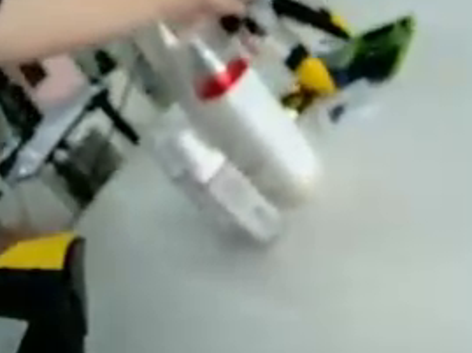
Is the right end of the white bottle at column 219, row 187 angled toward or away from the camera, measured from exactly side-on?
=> away
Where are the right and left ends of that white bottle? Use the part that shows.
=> column 277, row 237 and column 163, row 136
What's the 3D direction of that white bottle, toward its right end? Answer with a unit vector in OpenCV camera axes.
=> [0.71, 0.65, 0.26]
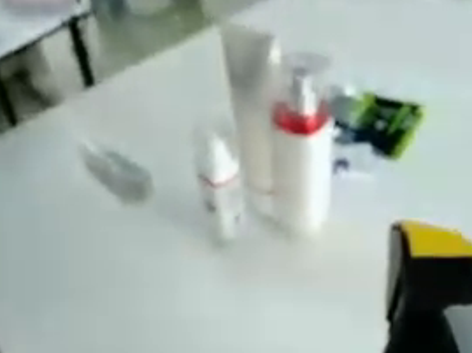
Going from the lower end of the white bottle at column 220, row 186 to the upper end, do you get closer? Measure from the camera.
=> yep
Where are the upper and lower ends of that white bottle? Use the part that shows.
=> column 211, row 131 and column 229, row 241
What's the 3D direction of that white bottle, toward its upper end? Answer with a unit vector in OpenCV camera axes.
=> [-0.12, -0.80, -0.59]
